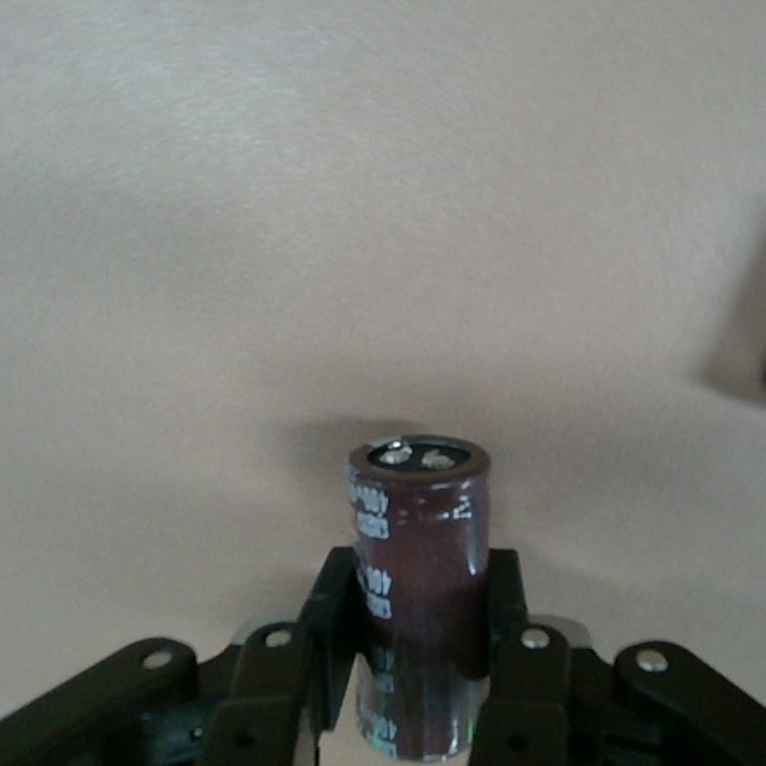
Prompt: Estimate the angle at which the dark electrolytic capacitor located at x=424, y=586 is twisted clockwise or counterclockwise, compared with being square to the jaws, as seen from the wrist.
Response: 0°.

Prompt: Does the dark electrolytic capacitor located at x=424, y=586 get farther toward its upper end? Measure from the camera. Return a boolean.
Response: False

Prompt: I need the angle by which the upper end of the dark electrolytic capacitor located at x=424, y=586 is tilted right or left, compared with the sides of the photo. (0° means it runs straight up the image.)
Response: 2° left.

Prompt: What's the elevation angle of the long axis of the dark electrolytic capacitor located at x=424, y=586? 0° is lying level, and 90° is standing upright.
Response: 3°.

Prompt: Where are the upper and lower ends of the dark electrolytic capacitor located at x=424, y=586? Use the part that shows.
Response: x=417, y=435 and x=431, y=760

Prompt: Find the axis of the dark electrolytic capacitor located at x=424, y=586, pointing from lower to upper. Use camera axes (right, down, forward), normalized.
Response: (-0.05, -0.97, -0.24)

